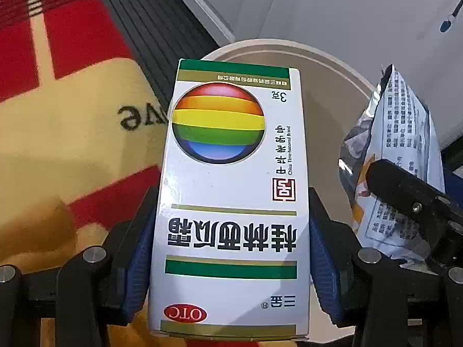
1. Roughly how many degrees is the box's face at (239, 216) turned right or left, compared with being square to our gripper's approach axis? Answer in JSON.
{"direction": "right", "degrees": 5}
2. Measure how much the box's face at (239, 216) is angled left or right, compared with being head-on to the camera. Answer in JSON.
{"direction": "right", "degrees": 6}
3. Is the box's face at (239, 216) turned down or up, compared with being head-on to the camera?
up
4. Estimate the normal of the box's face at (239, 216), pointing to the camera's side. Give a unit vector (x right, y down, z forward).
(0.08, -0.31, -0.95)
